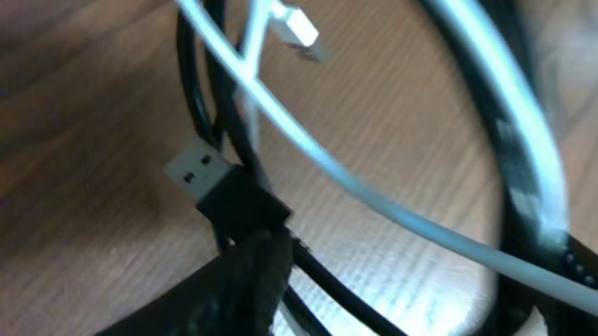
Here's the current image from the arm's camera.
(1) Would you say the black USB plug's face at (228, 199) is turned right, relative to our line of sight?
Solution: nope
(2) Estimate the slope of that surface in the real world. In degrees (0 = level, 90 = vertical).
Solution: 30°
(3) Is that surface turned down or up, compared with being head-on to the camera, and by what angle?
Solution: 7° up
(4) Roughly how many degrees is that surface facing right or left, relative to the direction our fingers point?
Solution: 1° left
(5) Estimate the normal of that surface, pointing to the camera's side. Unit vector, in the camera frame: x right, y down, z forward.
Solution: x=-0.25, y=-0.17, z=-0.95
